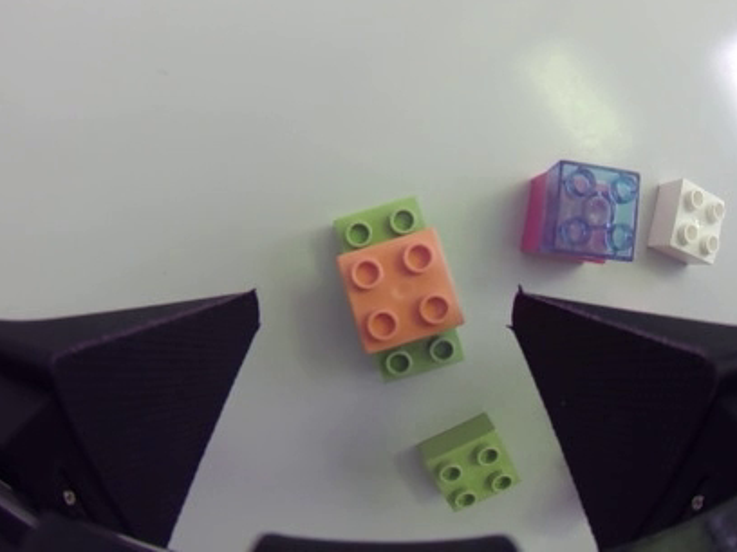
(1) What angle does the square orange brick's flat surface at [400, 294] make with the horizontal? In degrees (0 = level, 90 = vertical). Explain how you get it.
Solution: Normal (right, down, forward): (-0.08, 0.08, -0.99)
Up: (-0.04, 0.08, -1.00)
Result: 2°
